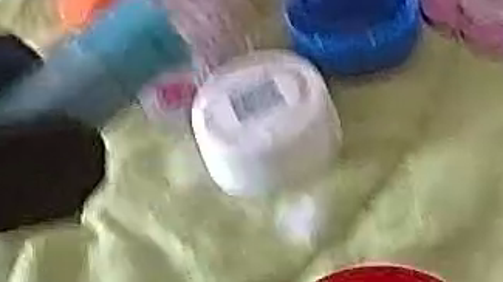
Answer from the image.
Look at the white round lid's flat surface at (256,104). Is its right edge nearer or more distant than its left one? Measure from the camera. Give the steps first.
Normal (right, down, forward): (-0.28, -0.64, -0.72)
Result: nearer

